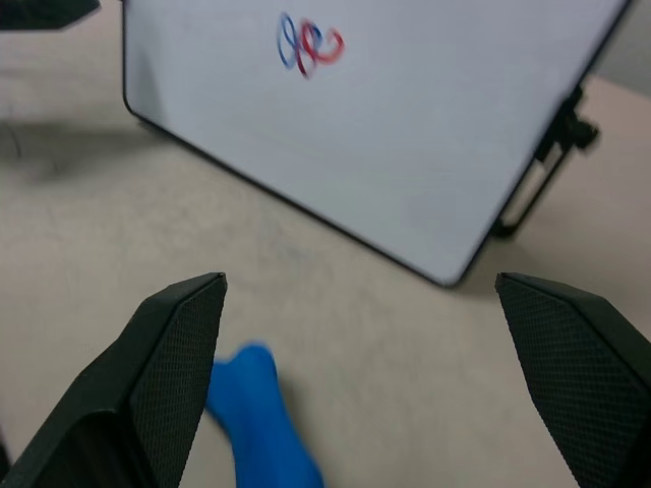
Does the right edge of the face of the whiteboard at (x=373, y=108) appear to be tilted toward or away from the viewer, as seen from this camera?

toward

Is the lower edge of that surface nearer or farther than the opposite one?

farther

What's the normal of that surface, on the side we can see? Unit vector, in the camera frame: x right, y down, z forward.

(-0.50, 0.41, -0.77)

